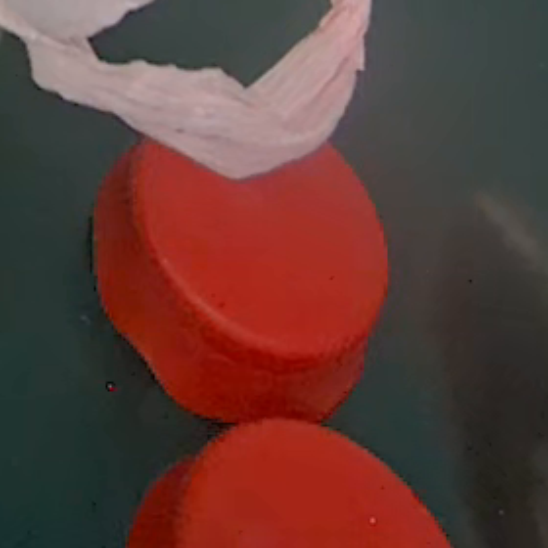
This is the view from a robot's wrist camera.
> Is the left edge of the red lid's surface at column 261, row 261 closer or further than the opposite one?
Closer
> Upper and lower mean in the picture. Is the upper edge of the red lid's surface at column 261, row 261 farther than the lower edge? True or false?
True
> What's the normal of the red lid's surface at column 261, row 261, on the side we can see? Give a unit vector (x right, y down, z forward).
[0.42, -0.44, -0.79]
